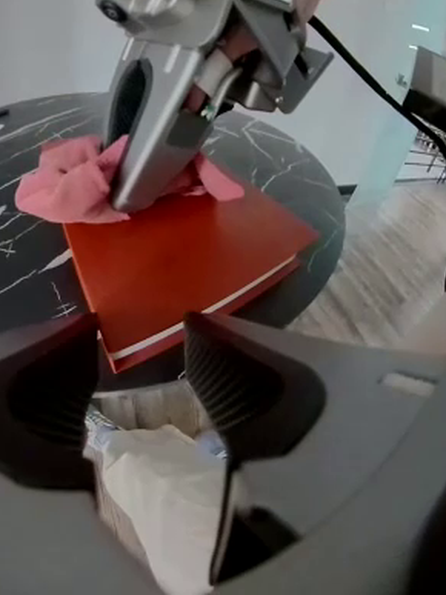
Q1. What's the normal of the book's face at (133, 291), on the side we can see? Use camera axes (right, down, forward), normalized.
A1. [0.30, -0.48, -0.83]

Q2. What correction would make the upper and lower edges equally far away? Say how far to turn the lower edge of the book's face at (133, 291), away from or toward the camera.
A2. turn it away from the camera by 29 degrees

